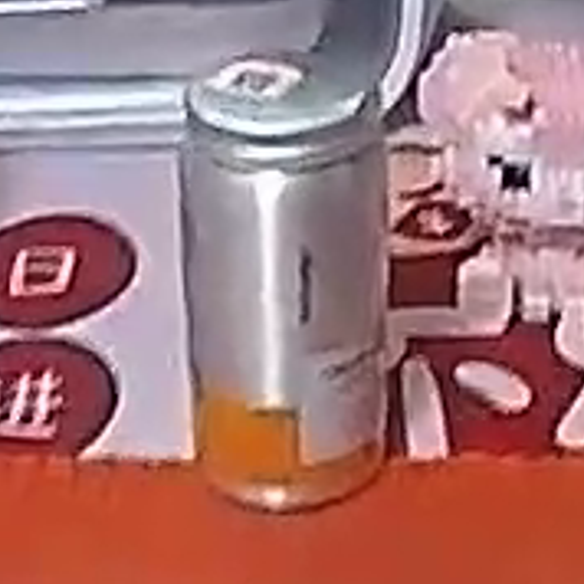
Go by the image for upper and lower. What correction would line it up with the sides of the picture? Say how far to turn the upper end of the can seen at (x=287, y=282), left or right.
Turn it 3 deg right
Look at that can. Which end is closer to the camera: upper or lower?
Upper
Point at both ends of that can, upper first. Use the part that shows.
(x=277, y=56) and (x=298, y=509)
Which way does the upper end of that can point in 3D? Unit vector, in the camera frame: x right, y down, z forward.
[-0.04, -0.88, -0.46]
